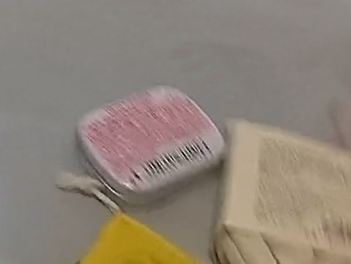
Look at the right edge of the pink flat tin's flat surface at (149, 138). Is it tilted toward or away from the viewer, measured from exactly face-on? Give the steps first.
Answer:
Normal (right, down, forward): [0.20, -0.62, -0.76]
Result: Away
